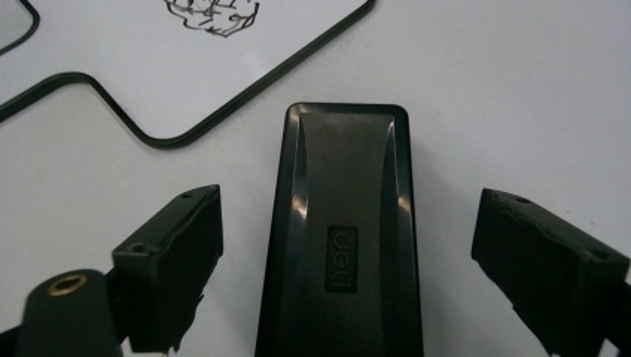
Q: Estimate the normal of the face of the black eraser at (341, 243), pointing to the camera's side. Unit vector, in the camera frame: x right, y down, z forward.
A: x=-0.04, y=-0.42, z=-0.91
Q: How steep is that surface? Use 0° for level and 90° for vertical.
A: 1°
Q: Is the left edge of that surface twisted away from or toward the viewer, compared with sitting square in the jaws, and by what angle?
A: Away from the viewer by 3°
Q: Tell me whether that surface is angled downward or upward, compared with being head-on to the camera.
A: Upward
